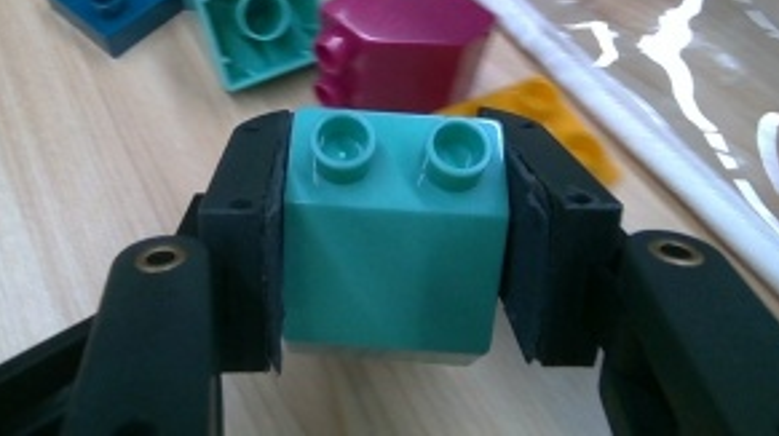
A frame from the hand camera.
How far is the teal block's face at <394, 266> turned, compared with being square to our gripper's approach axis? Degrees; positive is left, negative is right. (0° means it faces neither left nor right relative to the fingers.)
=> 4
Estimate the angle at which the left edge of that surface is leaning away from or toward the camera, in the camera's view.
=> 2 degrees toward
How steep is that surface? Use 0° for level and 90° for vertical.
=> 43 degrees
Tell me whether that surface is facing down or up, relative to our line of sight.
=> Down
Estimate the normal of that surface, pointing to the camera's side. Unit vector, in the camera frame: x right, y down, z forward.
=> x=0.02, y=0.31, z=-0.95
